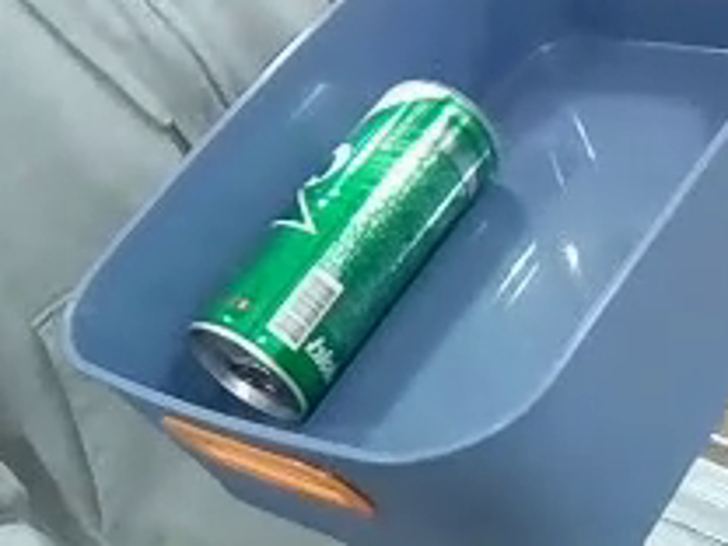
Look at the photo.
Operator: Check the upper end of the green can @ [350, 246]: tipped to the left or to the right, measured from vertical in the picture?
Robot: Right
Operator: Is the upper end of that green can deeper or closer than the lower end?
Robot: Deeper
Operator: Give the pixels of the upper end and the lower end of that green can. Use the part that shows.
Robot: [464, 98] and [241, 398]
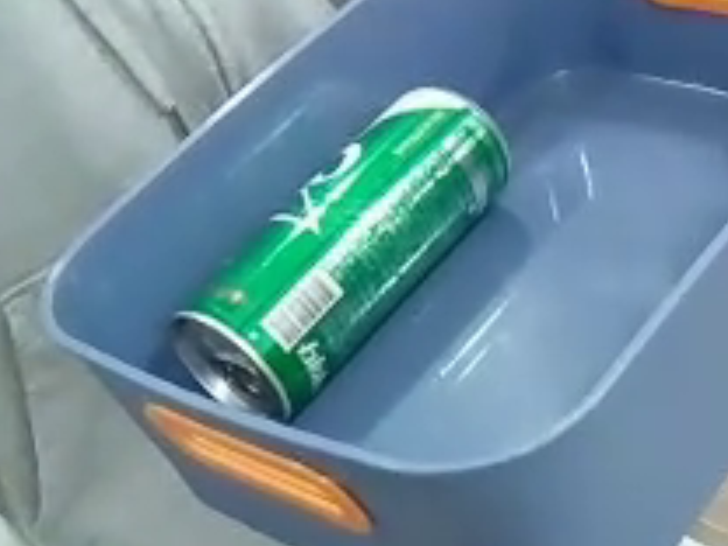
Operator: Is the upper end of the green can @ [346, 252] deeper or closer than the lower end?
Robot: Deeper
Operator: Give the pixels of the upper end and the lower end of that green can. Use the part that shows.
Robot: [483, 112] and [214, 396]
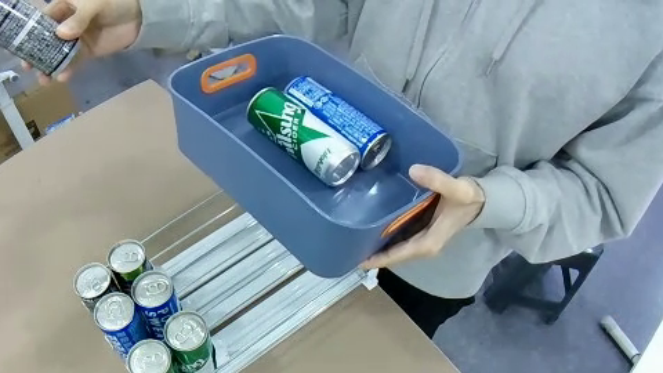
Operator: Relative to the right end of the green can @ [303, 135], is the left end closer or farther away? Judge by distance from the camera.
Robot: Farther away
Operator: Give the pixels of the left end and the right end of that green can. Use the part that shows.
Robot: [252, 98] and [353, 174]
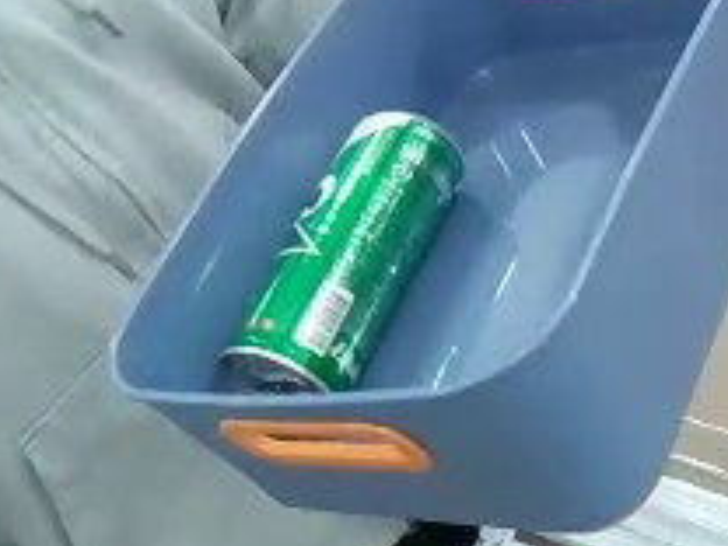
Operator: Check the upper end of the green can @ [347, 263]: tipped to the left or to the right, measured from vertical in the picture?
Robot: Right
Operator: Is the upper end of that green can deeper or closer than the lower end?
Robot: Deeper
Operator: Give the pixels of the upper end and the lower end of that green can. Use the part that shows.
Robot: [433, 122] and [266, 406]
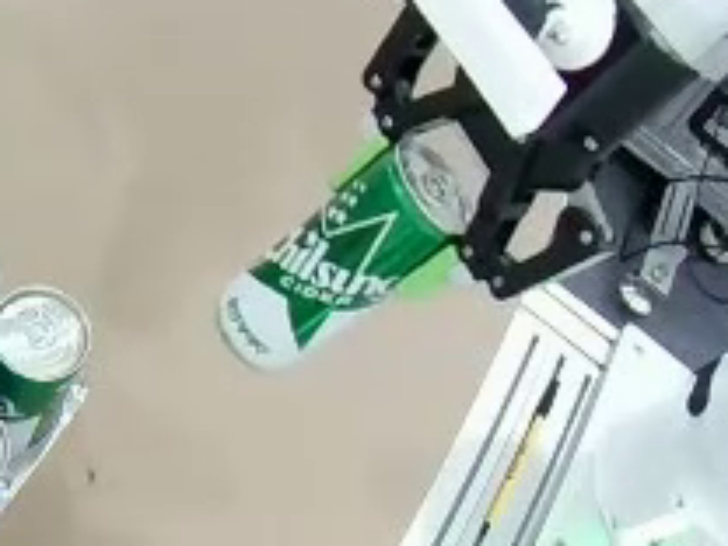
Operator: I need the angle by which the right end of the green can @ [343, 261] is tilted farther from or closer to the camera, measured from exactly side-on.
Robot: 29 degrees closer
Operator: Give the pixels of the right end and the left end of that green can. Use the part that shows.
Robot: [452, 171] and [232, 349]
